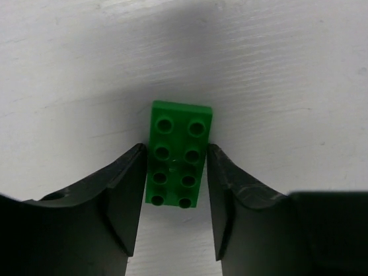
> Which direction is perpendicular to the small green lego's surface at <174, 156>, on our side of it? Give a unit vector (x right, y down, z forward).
x=-0.03, y=0.47, z=-0.88
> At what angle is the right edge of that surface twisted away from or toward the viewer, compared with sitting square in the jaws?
toward the viewer by 1°
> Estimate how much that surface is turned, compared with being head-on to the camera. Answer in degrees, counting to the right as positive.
-4
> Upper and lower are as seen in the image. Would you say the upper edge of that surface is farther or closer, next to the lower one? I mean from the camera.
closer
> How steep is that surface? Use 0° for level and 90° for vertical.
1°
